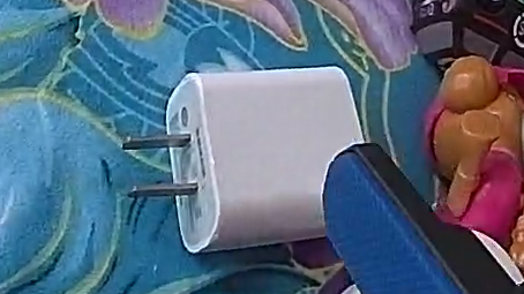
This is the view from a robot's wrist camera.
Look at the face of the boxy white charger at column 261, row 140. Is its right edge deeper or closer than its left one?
deeper

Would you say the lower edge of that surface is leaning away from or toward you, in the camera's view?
toward me

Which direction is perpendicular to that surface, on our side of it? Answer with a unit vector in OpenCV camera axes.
(0.38, -0.33, -0.86)

